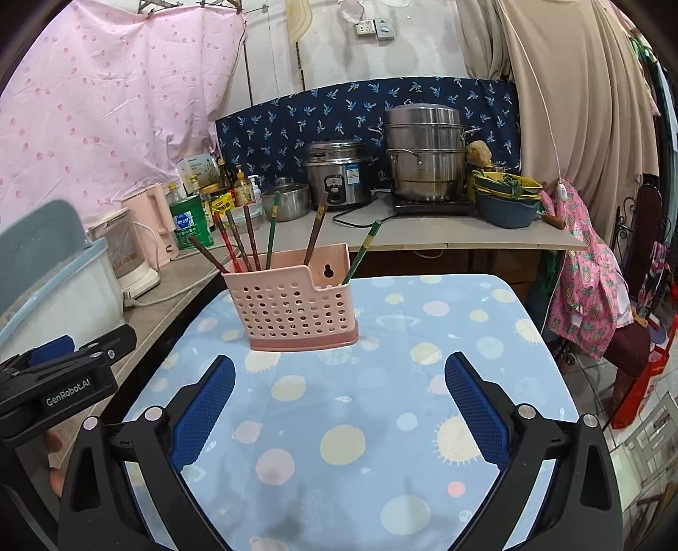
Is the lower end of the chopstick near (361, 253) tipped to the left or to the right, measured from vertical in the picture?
To the left
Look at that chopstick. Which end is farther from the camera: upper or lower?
The lower end
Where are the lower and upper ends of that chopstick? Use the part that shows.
(343, 285) and (379, 220)
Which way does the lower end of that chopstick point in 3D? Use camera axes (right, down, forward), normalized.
[-0.31, 0.63, 0.71]
